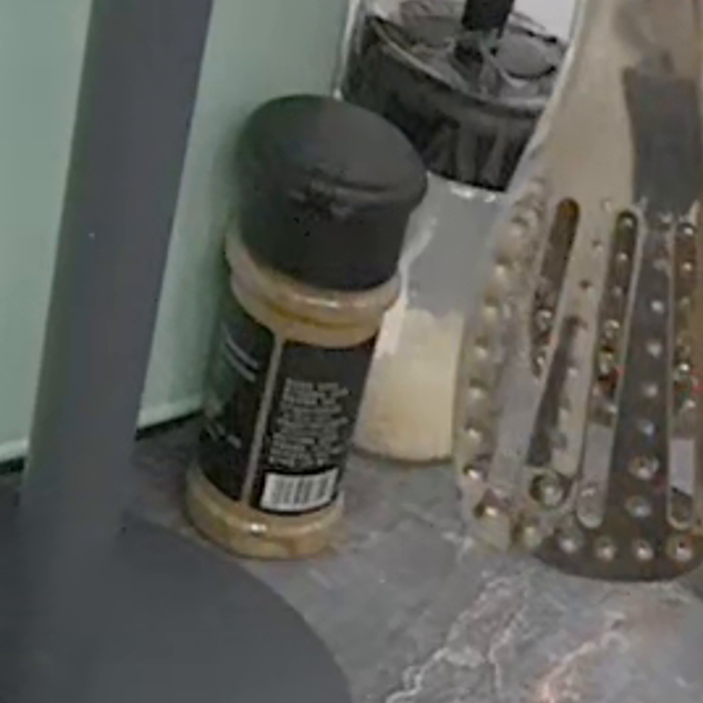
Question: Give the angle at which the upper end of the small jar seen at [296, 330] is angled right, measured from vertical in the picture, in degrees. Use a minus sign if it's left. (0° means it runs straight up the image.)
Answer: 12

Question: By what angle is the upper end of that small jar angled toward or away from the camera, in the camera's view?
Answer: 34 degrees toward the camera

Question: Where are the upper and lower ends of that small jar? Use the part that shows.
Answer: [343, 100] and [250, 554]

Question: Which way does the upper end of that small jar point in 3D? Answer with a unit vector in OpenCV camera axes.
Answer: (0.21, -0.81, -0.55)

